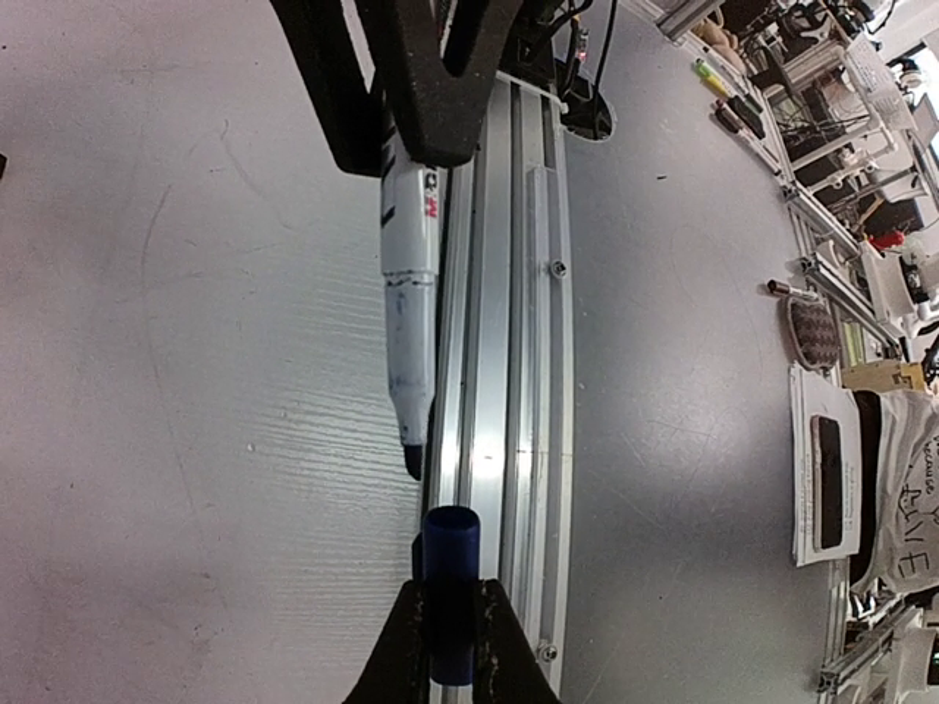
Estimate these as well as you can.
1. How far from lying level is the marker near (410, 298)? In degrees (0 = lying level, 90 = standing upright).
18°
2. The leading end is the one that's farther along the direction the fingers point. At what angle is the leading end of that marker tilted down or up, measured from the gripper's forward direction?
69° up
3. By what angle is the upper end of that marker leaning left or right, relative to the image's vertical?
1° left
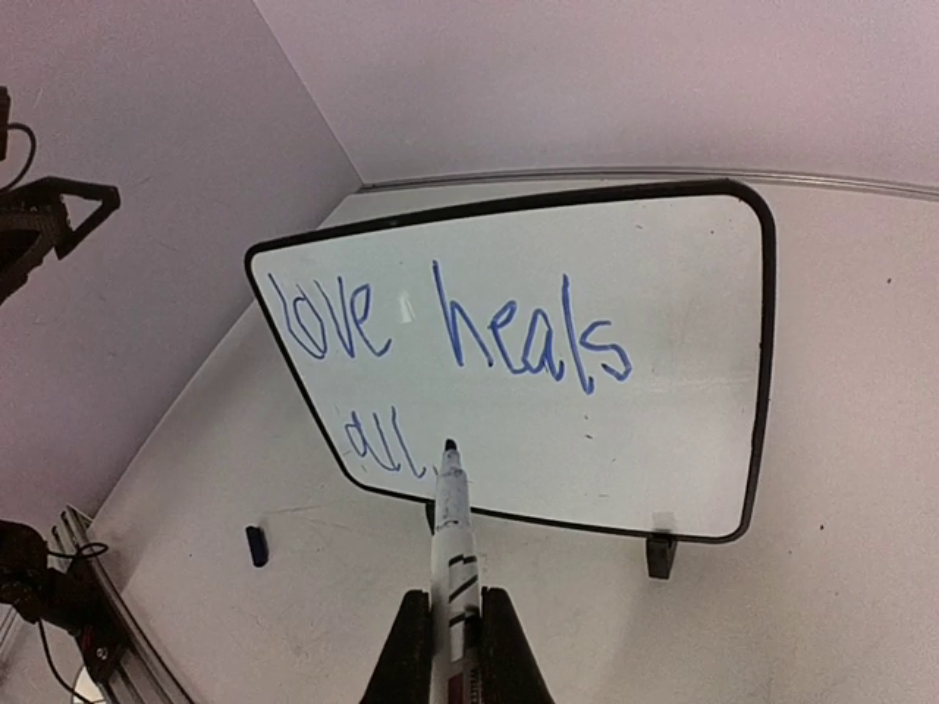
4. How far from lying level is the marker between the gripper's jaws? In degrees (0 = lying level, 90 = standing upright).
18°
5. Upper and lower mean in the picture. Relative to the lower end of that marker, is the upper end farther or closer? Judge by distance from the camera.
farther
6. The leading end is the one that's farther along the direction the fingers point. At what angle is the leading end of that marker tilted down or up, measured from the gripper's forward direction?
1° up
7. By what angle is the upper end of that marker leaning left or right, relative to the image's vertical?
1° left
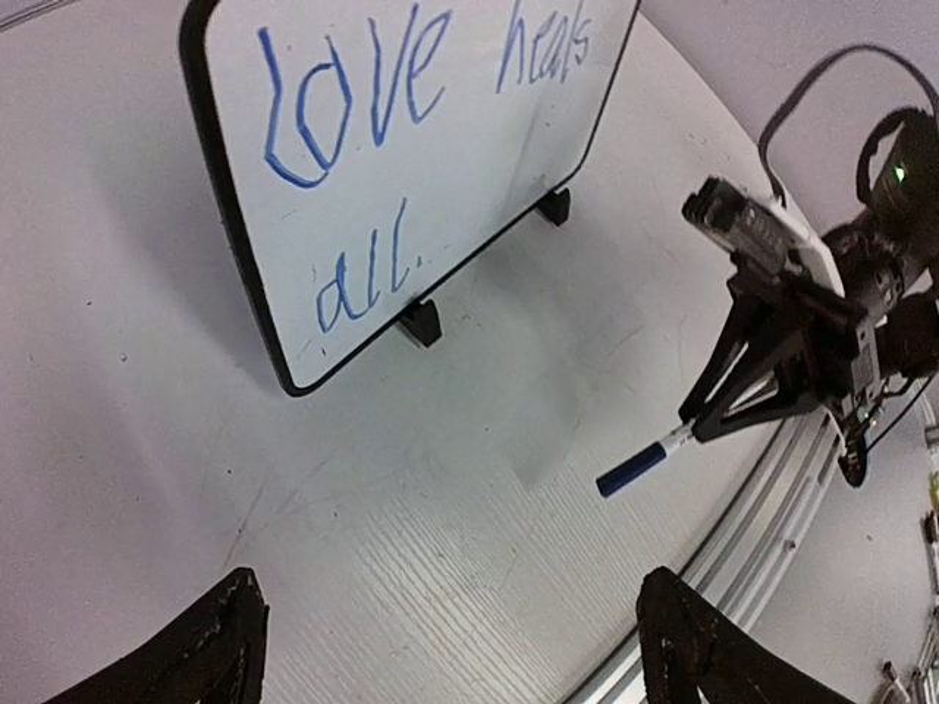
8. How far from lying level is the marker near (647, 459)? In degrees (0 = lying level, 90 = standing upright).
32°
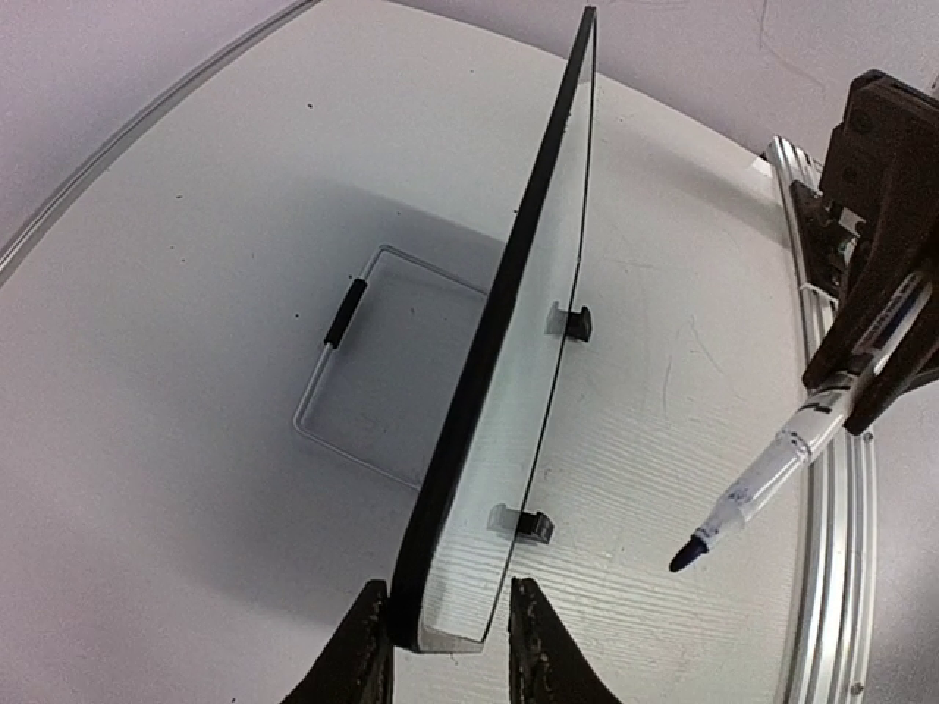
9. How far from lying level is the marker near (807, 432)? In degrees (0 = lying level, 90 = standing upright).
16°
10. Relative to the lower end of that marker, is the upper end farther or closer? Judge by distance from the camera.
farther
